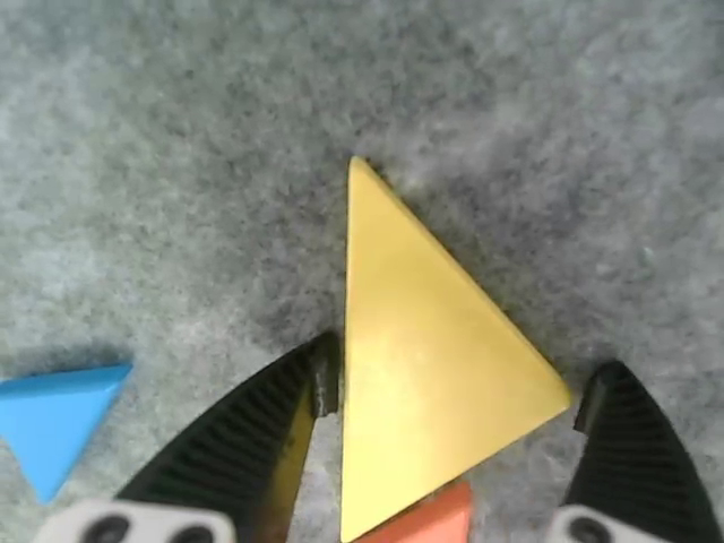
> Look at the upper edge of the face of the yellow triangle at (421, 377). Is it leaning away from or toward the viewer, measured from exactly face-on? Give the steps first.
Normal (right, down, forward): x=-0.09, y=0.36, z=-0.93
Result: toward
